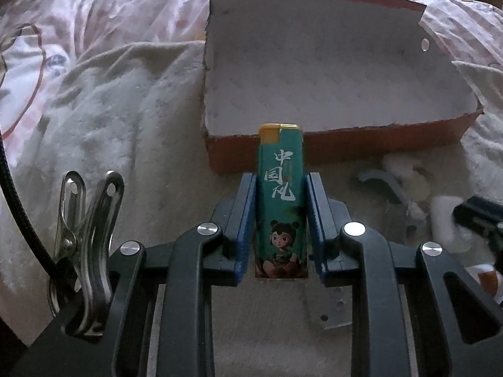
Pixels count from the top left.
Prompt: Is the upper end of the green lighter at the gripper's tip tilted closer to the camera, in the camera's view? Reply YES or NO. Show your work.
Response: Ends: upper <281, 123>; lower <280, 279>
Axis, lower to upper (right, down, forward): [0.05, -0.98, 0.21]
Result: NO

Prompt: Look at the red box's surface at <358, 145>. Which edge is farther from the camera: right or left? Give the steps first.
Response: Normal (right, down, forward): [0.09, 0.92, -0.39]
Result: The right edge.

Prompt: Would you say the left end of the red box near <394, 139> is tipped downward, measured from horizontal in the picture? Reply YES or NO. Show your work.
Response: Ends: left <304, 151>; right <483, 124>
Result: YES

